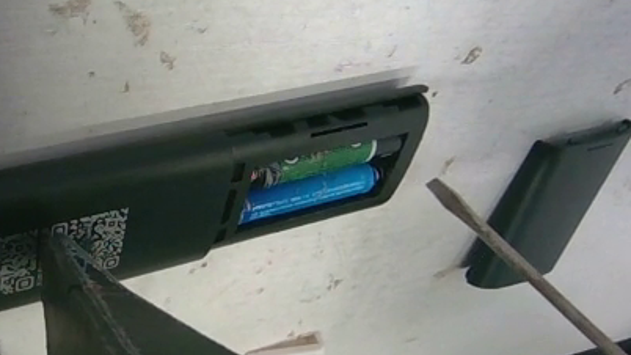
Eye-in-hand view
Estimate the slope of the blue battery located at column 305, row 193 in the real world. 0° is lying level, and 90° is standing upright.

1°

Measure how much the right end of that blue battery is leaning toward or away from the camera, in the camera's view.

41° away from the camera

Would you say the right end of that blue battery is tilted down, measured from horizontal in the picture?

No

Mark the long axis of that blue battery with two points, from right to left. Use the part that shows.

column 380, row 174 and column 236, row 210

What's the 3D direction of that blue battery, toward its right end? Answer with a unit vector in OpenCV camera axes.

(0.73, -0.20, 0.66)

